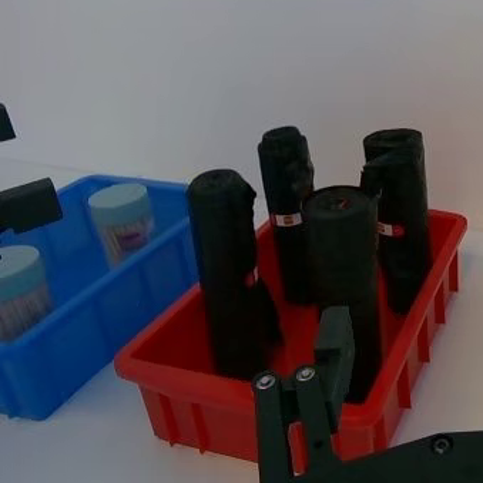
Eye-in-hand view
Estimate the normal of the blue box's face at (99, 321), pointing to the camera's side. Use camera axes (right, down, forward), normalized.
(0.83, 0.21, -0.51)
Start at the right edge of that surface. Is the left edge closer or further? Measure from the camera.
Closer.
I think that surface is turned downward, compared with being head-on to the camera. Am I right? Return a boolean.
True
